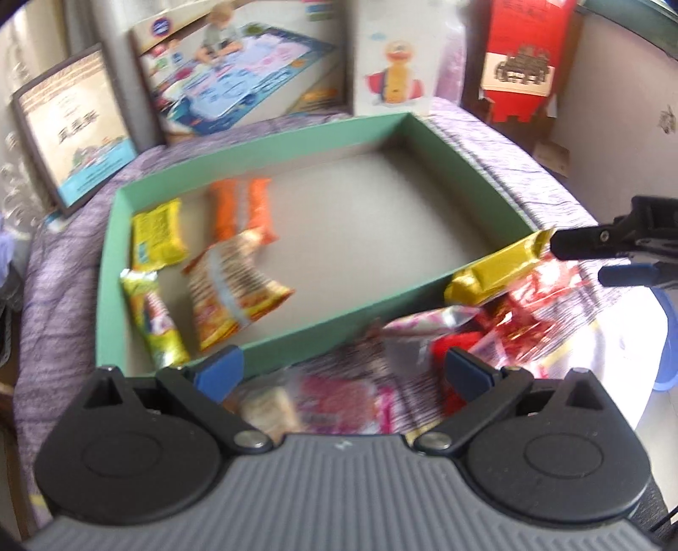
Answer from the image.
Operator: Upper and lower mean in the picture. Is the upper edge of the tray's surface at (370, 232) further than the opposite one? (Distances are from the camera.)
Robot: yes
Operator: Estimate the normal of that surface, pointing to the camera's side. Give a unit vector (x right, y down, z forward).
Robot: x=0.00, y=-0.56, z=-0.83
